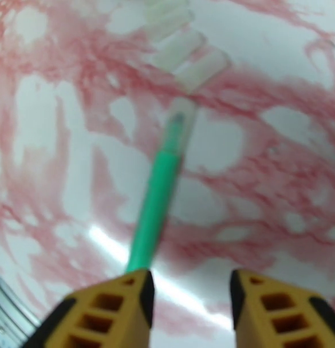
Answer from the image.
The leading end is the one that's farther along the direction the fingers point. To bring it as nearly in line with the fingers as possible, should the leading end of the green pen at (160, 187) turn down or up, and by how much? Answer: turn it 51° down
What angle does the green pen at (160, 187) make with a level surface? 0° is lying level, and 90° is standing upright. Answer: 7°
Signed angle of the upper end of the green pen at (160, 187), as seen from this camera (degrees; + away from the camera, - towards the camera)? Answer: 5
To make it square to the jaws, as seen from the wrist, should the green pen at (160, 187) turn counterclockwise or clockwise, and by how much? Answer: turn it 21° counterclockwise
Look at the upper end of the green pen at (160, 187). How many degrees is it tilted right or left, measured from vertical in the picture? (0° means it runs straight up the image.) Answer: 17° right
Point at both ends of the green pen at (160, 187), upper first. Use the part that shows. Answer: (188, 99) and (135, 274)
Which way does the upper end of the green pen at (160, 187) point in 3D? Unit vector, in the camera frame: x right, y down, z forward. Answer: x=0.29, y=-0.95, z=0.13
